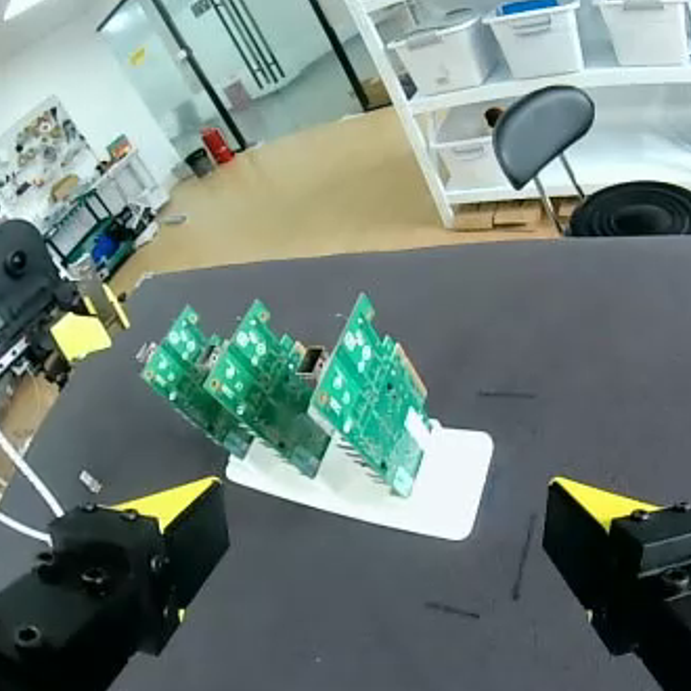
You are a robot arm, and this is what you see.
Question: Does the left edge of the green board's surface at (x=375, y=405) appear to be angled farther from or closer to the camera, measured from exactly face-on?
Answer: closer

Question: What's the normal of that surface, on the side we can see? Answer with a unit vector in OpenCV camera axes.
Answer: x=0.81, y=0.01, z=-0.58

